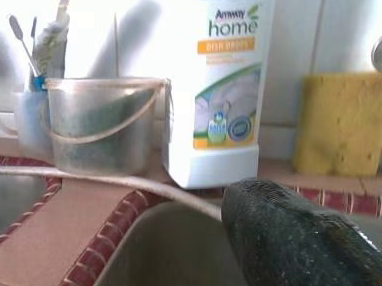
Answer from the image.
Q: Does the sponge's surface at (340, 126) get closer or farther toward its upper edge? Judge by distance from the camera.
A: Closer
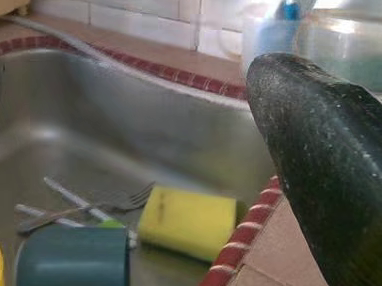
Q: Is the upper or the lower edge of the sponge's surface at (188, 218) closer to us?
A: The lower edge
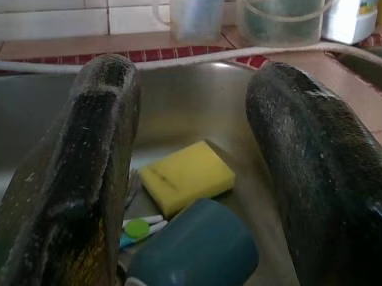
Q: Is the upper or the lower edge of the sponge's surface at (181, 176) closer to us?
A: The lower edge
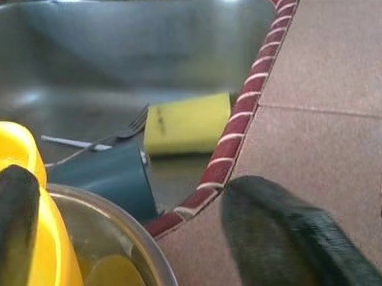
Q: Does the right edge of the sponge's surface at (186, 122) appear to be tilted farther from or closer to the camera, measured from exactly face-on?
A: Closer
